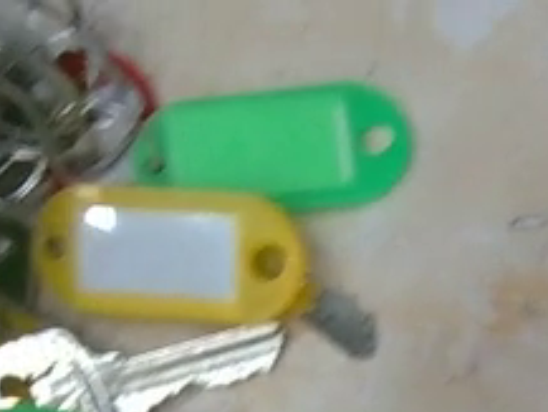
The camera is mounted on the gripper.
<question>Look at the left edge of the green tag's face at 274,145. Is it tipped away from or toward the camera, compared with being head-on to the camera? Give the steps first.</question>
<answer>Normal (right, down, forward): (-0.27, -0.37, -0.89)
Result: away from the camera</answer>
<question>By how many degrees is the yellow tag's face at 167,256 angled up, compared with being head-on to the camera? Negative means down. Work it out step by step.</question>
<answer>Normal (right, down, forward): (-0.35, -0.29, -0.89)
Result: 15</answer>
